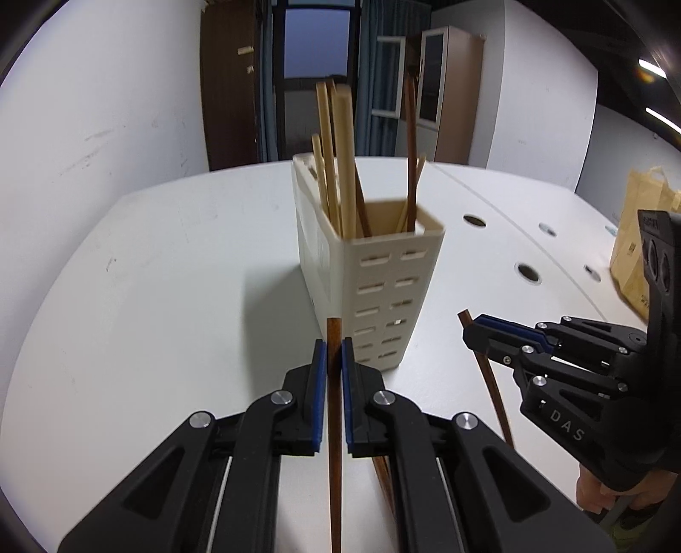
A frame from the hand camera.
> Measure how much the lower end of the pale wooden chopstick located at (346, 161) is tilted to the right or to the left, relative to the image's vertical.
Right by 4°
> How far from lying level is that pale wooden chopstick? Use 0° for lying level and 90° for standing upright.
70°
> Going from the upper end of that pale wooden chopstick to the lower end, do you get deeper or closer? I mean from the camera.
Deeper
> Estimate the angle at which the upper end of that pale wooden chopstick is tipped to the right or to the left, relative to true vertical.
Left by 5°
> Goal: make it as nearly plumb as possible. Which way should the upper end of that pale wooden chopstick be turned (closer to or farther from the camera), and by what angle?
Turn it farther from the camera by 20°
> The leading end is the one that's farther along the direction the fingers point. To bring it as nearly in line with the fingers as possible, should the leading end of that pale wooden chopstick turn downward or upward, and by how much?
Turn it up by 43°
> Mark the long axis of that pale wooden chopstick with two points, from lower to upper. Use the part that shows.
(350, 239) and (340, 85)
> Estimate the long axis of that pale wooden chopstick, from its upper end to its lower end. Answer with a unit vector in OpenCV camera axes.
[0.06, 0.49, 0.87]
